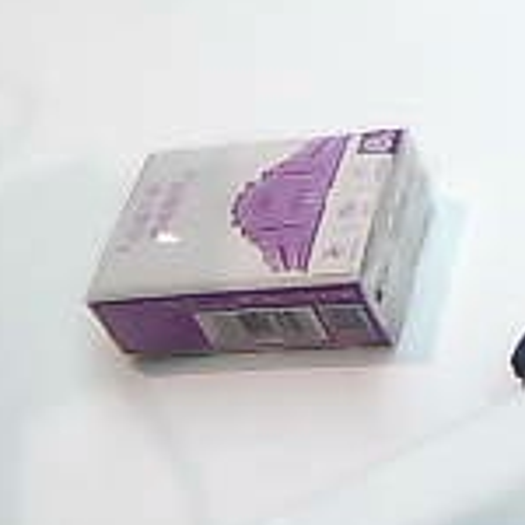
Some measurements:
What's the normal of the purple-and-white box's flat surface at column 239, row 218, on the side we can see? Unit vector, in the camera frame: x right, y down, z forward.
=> [-0.35, -0.68, -0.64]
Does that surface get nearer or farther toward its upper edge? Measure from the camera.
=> Farther
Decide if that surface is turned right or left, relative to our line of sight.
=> Left
